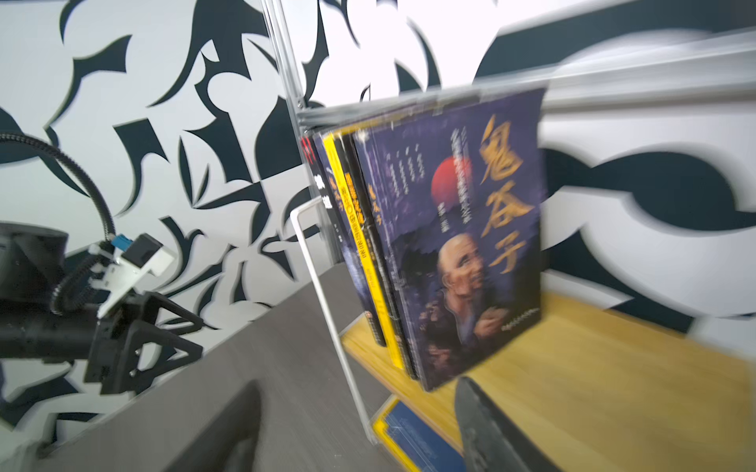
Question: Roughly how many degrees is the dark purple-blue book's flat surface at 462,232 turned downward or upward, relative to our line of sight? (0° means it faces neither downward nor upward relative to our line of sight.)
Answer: downward by 14°

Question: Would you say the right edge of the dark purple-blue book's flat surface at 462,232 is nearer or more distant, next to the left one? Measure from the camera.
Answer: more distant

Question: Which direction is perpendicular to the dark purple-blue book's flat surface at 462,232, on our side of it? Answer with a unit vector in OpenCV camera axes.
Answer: [0.42, 0.19, -0.89]

